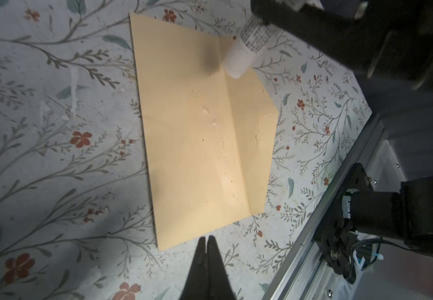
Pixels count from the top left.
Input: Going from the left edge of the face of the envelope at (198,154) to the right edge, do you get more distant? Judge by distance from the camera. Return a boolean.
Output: True
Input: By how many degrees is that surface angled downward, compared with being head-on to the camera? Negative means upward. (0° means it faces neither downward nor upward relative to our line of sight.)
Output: -11
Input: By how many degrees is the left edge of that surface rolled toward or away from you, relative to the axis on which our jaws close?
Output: 26 degrees toward me
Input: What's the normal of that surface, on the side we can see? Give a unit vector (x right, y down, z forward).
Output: (0.51, -0.19, -0.84)
